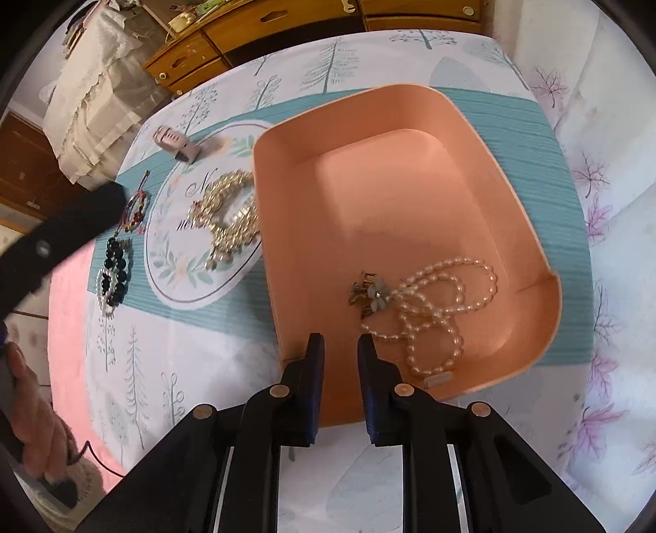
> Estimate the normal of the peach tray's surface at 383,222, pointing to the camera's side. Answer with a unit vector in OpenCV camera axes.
x=-0.29, y=-0.22, z=-0.93
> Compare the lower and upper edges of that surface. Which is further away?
Upper
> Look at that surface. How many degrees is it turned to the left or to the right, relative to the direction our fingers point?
16 deg left
